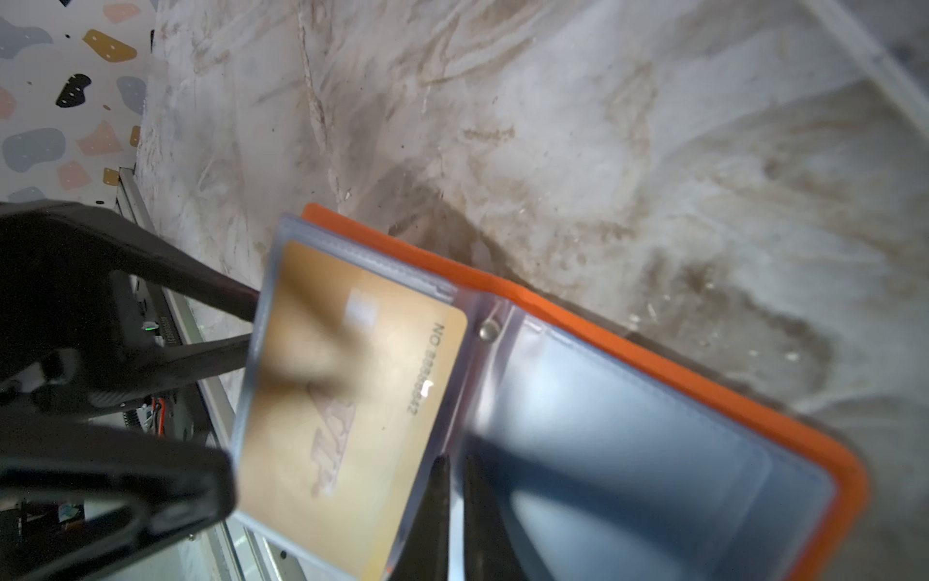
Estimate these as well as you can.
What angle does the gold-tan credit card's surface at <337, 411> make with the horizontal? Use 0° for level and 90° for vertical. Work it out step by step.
Normal (right, down, forward): (-0.20, 0.14, -0.97)
Up: (-0.57, -0.01, -0.82)
Result: 25°
